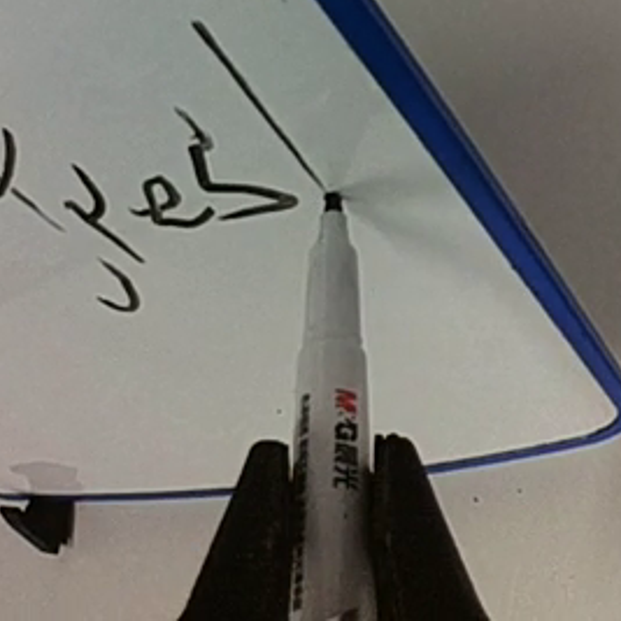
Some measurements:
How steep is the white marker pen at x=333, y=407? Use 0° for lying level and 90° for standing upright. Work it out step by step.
Ends: lower x=334, y=620; upper x=332, y=194
Axis, upper to lower (right, down, forward): [-0.02, 0.62, -0.78]
Up: [-0.54, -0.23, -0.81]
Result: 30 degrees.
